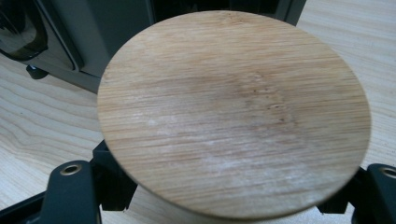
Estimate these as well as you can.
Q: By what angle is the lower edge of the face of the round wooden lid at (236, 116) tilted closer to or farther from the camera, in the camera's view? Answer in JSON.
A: {"direction": "closer", "degrees": 31}
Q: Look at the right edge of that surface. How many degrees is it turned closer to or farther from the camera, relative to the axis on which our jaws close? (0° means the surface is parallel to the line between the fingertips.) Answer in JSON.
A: {"direction": "none", "degrees": 0}
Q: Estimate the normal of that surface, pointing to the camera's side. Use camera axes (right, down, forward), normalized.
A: (0.02, -0.53, -0.85)
